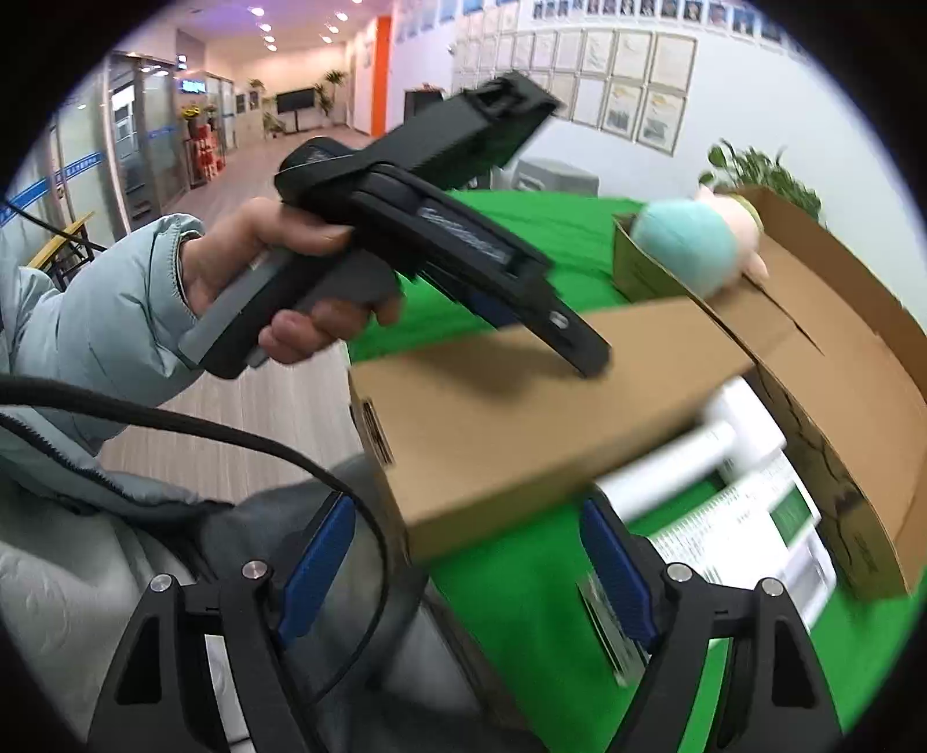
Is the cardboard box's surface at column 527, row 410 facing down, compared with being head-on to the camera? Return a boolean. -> false
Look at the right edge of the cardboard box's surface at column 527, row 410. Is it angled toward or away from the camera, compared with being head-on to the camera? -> away from the camera
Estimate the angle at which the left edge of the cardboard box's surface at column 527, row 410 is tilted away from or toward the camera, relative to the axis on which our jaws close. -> 5° toward the camera
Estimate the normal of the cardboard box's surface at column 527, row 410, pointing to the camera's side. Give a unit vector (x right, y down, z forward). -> x=0.08, y=-0.66, z=-0.75
